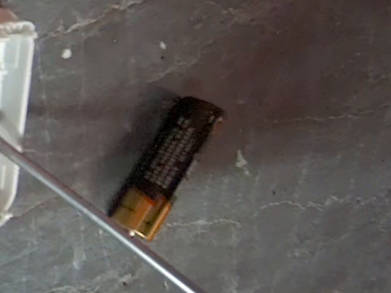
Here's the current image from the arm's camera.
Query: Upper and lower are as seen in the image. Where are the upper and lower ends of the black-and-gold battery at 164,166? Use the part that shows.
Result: 201,99 and 128,231
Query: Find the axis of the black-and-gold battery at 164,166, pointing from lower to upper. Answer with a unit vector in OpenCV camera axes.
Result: (0.42, -0.89, 0.18)
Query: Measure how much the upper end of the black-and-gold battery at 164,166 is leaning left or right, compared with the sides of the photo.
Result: 29 deg right
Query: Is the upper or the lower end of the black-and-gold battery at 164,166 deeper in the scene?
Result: Upper
